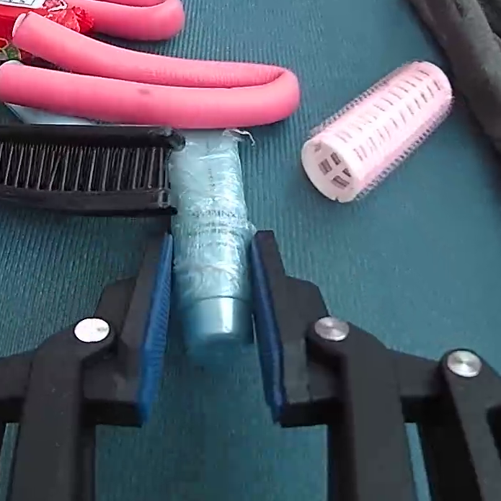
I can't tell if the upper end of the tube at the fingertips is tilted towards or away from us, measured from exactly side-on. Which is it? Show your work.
Ends: upper (202, 131); lower (216, 352)
Axis, lower to upper (right, down, forward): x=-0.11, y=-0.89, z=0.45
Result: away
